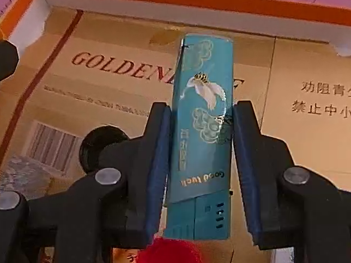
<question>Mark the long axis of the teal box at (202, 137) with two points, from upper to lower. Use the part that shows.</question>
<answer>(206, 34) and (198, 240)</answer>
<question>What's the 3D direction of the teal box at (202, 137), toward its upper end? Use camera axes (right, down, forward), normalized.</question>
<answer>(0.07, -0.96, 0.26)</answer>
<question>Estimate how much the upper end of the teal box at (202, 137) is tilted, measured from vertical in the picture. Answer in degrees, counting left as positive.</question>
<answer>-2</answer>
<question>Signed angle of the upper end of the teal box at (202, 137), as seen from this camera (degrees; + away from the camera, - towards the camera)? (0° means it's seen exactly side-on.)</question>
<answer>16</answer>
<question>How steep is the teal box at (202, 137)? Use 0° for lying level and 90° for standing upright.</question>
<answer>7 degrees</answer>
